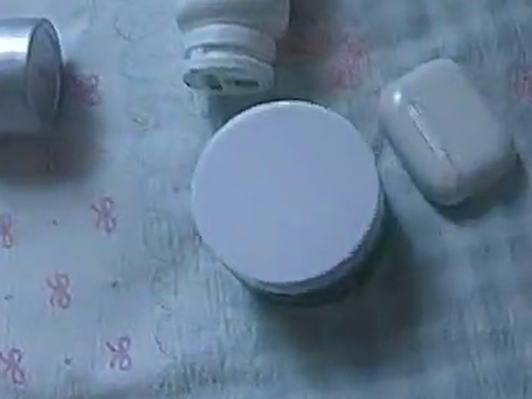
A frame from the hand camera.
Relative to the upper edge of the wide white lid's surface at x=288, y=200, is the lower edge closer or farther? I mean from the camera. Closer.
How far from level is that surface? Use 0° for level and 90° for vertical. 3°.
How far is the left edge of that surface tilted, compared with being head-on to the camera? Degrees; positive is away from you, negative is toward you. 8
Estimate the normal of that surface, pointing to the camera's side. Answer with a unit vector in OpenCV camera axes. (-0.16, -0.26, -0.95)
